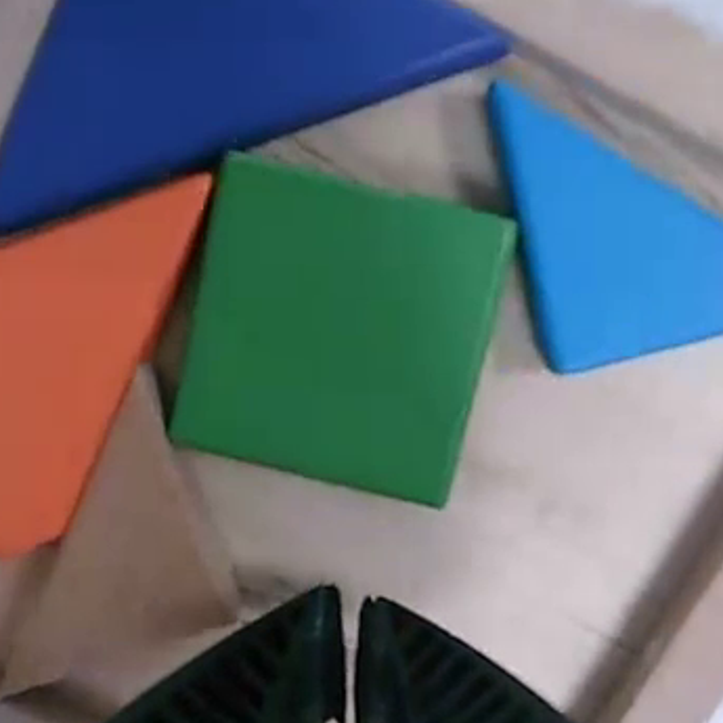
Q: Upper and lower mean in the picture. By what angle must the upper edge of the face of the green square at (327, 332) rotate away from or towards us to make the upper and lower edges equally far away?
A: turn it away from us by 3°
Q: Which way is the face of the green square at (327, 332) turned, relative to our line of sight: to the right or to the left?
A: left
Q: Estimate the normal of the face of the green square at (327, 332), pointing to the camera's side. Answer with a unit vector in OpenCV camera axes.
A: [-0.13, 0.09, -0.99]
